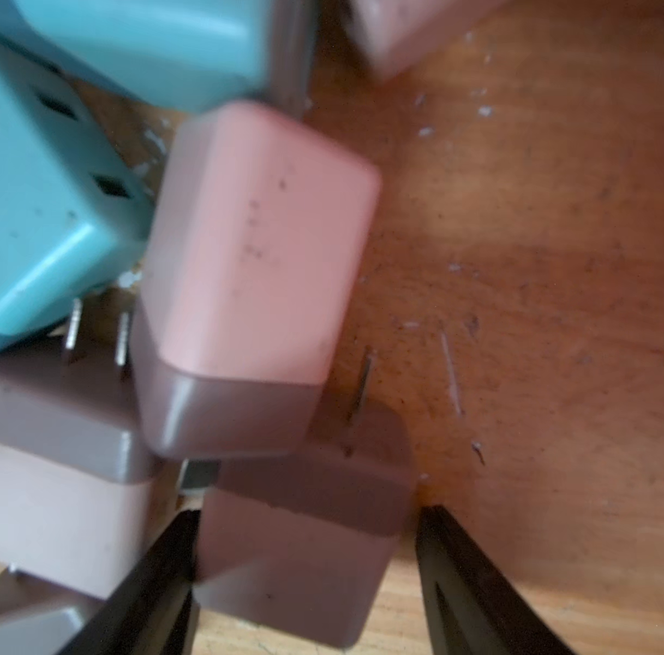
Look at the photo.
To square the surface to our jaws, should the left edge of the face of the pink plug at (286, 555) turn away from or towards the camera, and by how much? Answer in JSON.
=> {"turn": "towards", "degrees": 4}
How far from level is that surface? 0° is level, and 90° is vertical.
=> 2°
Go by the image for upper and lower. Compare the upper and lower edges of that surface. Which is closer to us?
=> the upper edge
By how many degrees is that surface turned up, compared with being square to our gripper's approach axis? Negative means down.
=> 15
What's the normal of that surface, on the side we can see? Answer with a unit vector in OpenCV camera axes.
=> (-0.02, 0.22, -0.98)
